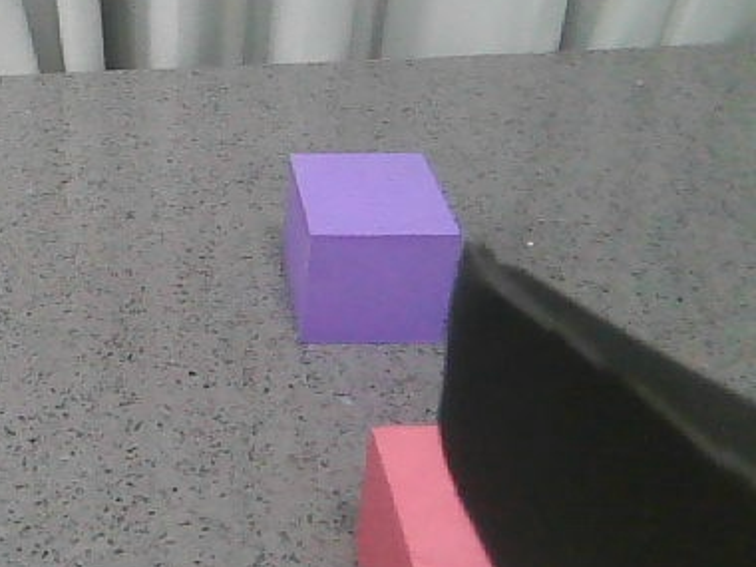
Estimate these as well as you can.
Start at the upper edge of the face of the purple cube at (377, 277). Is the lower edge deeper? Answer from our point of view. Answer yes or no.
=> yes
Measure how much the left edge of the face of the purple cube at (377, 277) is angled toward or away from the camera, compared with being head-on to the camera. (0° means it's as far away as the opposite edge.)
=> 13° toward
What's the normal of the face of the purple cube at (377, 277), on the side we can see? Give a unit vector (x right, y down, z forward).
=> (0.18, 0.64, -0.75)
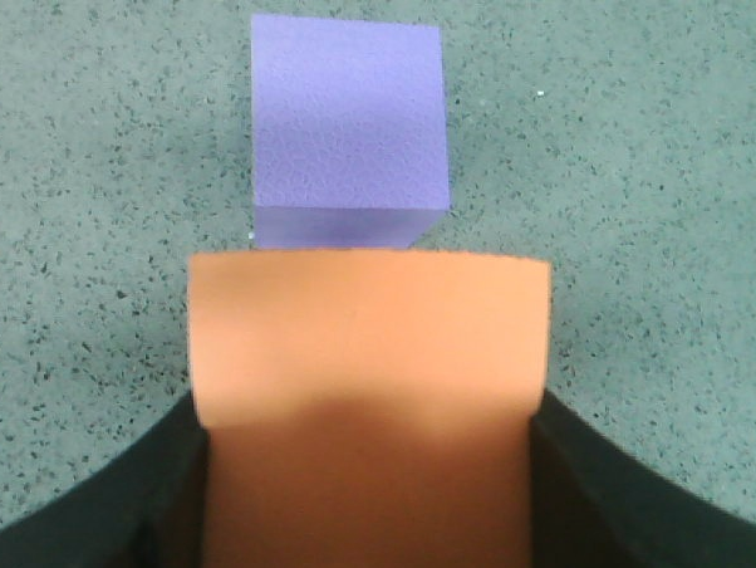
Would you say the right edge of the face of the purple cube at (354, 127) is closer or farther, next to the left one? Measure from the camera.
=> farther
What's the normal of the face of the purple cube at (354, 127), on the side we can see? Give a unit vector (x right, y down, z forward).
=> (0.17, -0.16, -0.97)
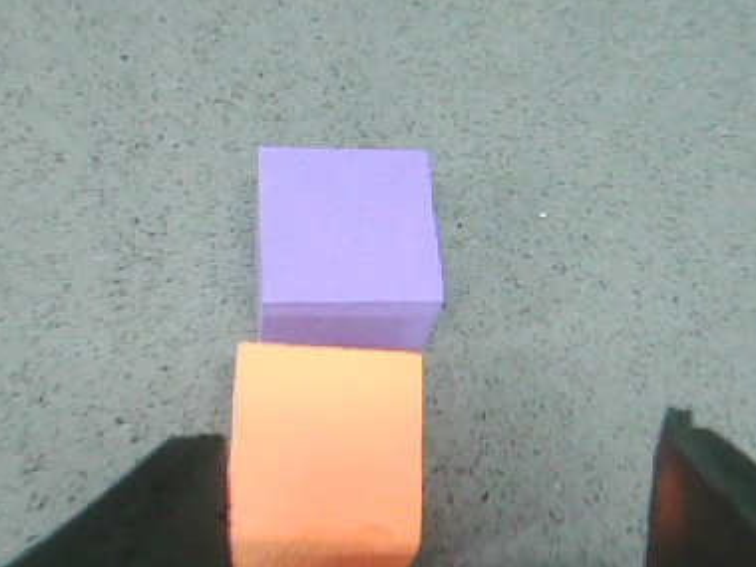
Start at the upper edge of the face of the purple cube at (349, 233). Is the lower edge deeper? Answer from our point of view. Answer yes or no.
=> no
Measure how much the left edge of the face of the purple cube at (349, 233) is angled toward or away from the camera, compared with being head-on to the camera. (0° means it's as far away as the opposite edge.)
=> 6° toward
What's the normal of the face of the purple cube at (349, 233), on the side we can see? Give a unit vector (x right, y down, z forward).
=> (0.12, -0.44, -0.89)
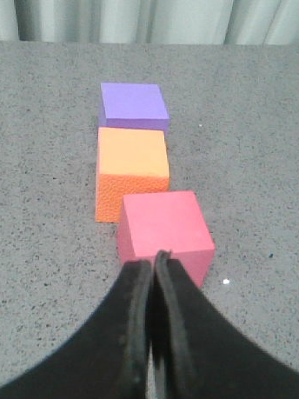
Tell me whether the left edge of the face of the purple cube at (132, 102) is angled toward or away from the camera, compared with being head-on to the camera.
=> toward
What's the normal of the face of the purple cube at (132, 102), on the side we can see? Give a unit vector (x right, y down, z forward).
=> (0.12, -0.68, -0.72)
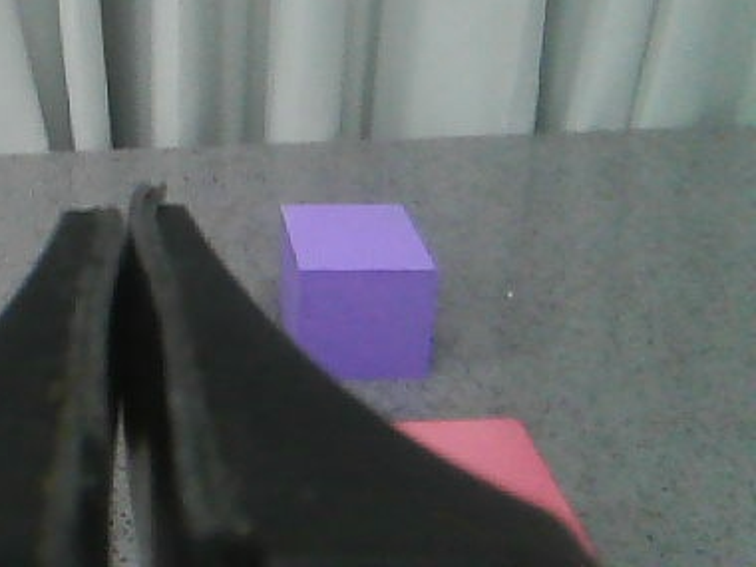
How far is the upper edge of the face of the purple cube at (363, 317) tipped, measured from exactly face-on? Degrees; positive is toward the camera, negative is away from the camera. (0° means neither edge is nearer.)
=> 35
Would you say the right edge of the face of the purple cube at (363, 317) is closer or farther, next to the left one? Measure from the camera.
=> farther
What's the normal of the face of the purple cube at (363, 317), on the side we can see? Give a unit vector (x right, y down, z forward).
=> (0.20, 0.54, -0.82)
